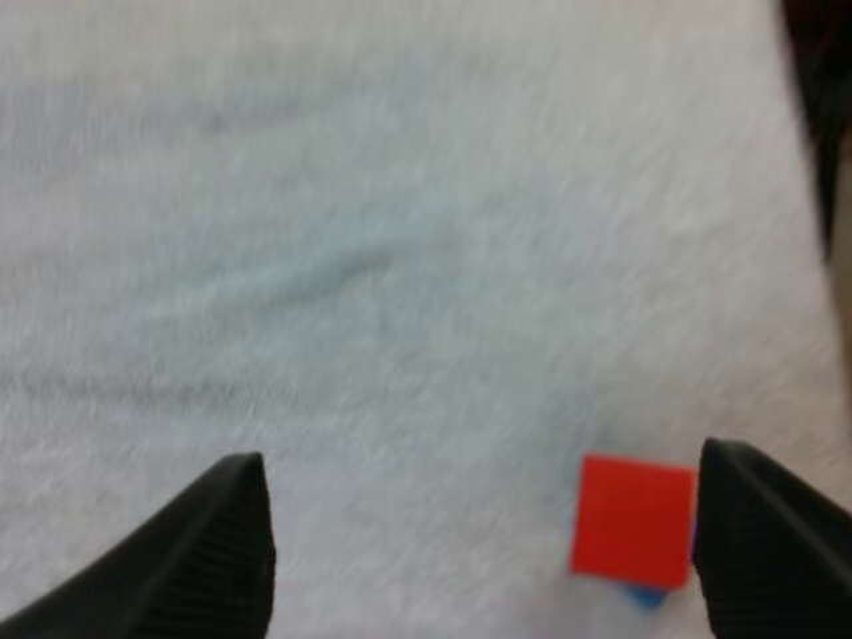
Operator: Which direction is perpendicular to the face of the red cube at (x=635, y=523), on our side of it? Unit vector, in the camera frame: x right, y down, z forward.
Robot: [-0.17, -0.28, -0.95]
